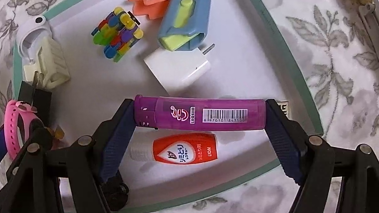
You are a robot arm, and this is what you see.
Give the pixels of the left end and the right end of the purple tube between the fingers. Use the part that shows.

(133, 110) and (265, 115)

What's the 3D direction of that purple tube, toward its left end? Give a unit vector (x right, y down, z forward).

(-1.00, -0.05, 0.04)

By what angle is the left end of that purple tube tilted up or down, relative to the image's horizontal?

up by 2°

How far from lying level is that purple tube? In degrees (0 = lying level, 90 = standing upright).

2°

